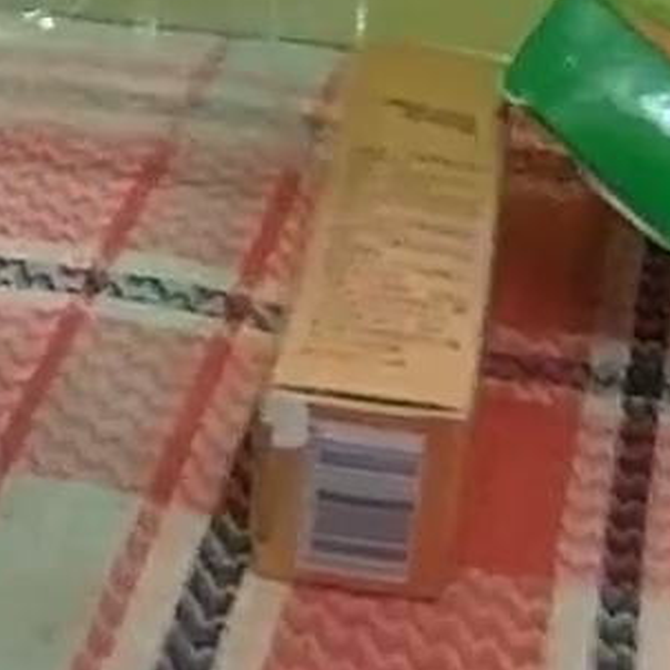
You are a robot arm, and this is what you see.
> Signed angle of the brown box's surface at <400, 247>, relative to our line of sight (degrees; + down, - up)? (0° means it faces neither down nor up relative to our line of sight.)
-54
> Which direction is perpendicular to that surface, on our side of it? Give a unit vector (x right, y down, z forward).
[0.06, -0.77, -0.64]
